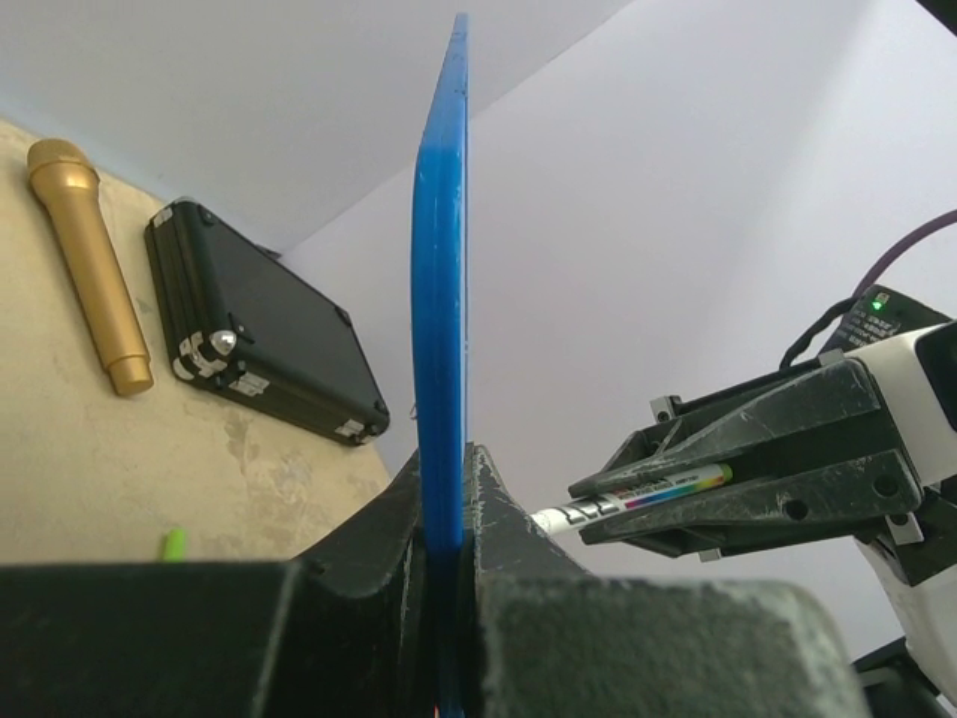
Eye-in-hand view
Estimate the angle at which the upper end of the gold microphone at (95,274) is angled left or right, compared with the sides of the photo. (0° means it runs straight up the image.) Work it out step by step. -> Ends: upper (46,140); lower (138,392)
Result: Left by 20 deg.
